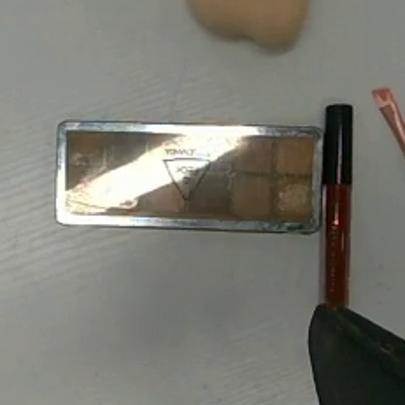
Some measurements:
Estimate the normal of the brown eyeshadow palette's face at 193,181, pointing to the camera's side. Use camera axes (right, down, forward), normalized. (0.03, -0.02, -1.00)
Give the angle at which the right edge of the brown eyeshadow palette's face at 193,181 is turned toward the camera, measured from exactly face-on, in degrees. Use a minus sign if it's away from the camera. -1
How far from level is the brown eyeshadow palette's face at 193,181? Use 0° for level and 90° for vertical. 0°.
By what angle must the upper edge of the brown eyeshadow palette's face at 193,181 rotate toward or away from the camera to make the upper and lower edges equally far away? Turn it toward the camera by 3°.
